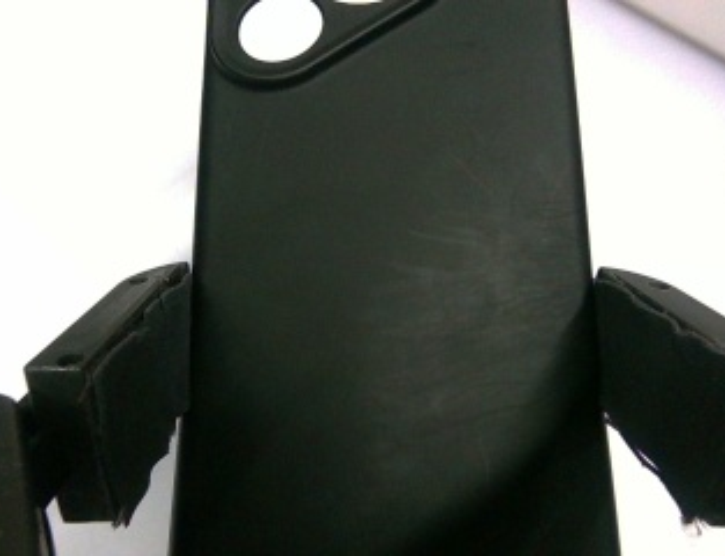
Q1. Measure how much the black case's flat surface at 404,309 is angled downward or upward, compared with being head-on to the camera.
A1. 6 degrees upward

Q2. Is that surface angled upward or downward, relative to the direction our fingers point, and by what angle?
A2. 27 degrees upward

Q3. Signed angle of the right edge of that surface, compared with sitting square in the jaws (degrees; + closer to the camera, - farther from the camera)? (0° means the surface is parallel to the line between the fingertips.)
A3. 3

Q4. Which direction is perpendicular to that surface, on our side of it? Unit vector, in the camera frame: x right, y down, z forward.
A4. [-0.01, -0.16, -0.99]

